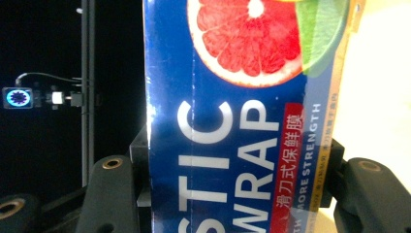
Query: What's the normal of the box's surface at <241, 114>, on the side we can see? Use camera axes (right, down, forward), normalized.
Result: (-0.10, 0.26, -0.96)
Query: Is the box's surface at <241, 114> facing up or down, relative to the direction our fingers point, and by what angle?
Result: up by 3 deg
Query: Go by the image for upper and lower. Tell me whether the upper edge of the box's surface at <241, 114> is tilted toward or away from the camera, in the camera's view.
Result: toward the camera
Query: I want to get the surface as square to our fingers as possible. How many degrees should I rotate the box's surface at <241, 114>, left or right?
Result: turn it right by 6 deg
